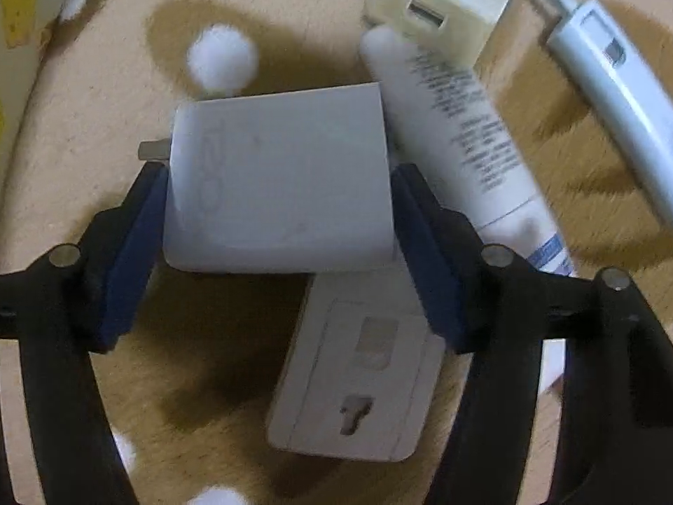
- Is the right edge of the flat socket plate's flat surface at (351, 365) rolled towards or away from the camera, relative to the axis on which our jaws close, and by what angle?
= away from the camera by 1°
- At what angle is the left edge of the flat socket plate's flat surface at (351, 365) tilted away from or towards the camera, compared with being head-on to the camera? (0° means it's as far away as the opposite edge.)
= towards the camera by 10°
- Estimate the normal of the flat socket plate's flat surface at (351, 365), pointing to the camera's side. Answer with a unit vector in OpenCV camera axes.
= [0.14, -0.03, -0.99]
